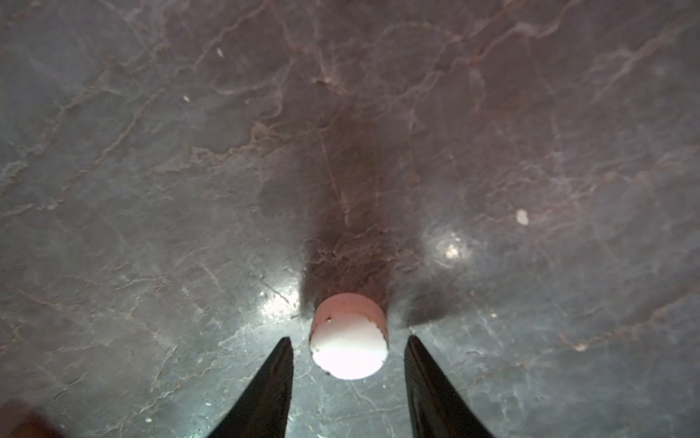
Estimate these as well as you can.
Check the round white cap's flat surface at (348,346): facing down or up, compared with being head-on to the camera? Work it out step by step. Normal (right, down, forward): (-0.04, 0.34, -0.94)
Result: Down.
